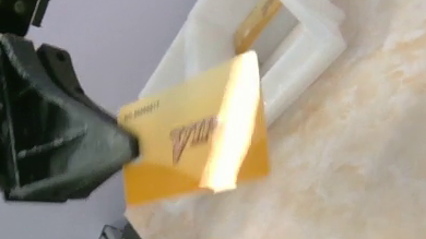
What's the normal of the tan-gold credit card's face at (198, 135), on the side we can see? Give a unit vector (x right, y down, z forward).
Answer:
x=-0.58, y=-0.23, z=-0.78
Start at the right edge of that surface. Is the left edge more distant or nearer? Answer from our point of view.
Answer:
More distant
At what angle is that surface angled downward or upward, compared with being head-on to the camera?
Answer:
15 degrees upward
